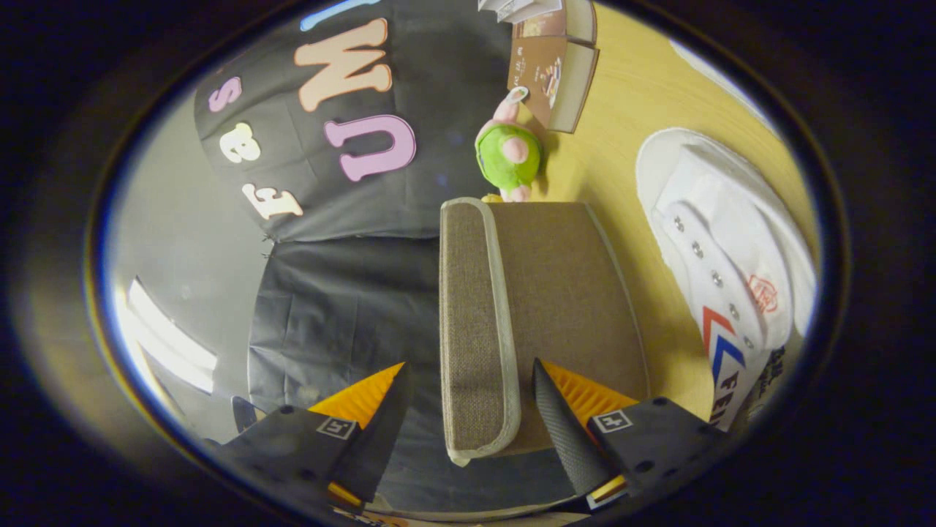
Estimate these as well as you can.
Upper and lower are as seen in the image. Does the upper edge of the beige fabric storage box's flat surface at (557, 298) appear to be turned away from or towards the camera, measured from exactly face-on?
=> away from the camera
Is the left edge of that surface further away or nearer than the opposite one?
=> nearer
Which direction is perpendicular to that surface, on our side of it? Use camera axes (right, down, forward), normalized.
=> x=0.12, y=-0.53, z=-0.84
